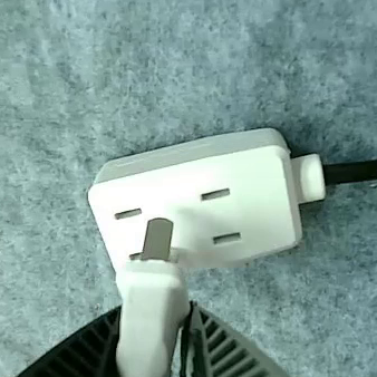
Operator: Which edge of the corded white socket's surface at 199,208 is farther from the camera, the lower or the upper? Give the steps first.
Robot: Normal (right, down, forward): [-0.08, 0.31, -0.95]
Result: Lower.
